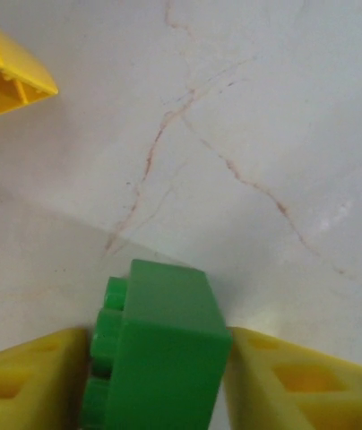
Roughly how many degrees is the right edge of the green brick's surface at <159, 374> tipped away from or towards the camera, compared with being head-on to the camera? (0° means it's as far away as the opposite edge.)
Away from the camera by 2°
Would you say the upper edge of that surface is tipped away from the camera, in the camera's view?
Nope
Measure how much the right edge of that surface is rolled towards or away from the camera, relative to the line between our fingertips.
0°
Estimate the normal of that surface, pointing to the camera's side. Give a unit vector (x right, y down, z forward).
(0.09, 0.28, -0.96)
